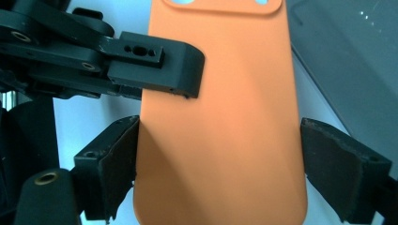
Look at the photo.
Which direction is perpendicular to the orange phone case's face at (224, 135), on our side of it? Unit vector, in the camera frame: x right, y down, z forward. (0.00, -0.20, -0.98)
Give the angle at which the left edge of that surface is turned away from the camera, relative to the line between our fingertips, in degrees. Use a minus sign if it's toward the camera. 1
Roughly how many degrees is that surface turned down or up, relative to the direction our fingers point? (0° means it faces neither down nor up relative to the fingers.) Up by 29 degrees.
